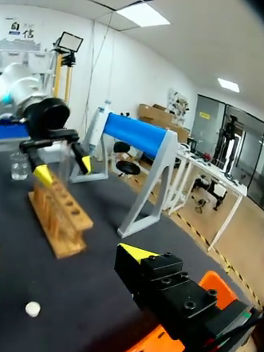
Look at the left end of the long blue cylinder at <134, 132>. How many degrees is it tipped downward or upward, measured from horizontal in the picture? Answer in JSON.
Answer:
{"direction": "up", "degrees": 21}
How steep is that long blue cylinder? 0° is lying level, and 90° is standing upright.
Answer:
1°
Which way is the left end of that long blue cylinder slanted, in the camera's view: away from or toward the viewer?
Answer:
away
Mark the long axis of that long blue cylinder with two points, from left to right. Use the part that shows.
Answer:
<106, 122> and <162, 144>
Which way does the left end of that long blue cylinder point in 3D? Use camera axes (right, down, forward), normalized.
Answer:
[-0.69, -0.44, 0.57]
